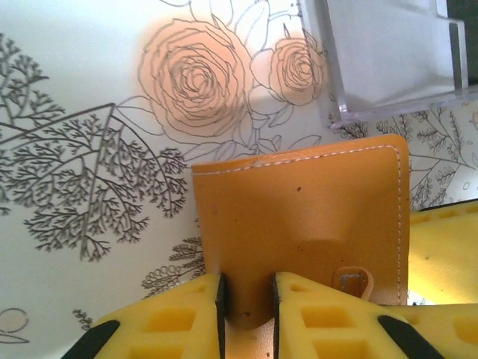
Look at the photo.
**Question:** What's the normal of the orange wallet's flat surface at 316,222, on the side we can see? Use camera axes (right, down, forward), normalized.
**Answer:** (0.17, 0.19, -0.97)

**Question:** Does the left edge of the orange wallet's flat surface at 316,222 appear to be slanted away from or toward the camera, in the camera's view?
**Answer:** toward

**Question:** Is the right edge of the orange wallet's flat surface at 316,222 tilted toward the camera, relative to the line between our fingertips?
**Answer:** nope

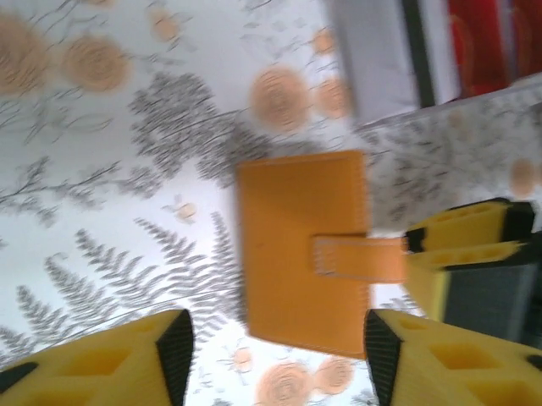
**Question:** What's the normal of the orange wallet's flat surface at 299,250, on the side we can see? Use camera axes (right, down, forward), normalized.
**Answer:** (-0.50, 0.07, -0.87)

